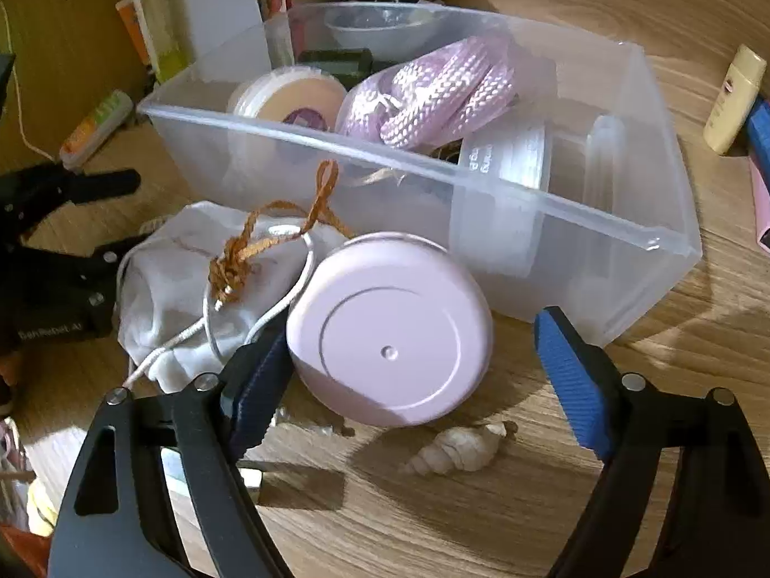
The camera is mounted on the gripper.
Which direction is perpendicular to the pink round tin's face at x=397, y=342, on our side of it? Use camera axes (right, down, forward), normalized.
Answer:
[-0.14, 0.27, -0.95]
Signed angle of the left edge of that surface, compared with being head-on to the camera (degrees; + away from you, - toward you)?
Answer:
7
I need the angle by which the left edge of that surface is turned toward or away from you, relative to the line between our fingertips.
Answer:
3 deg away from me
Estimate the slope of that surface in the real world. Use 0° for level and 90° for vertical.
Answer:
44 deg
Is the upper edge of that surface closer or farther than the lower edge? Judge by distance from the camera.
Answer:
closer
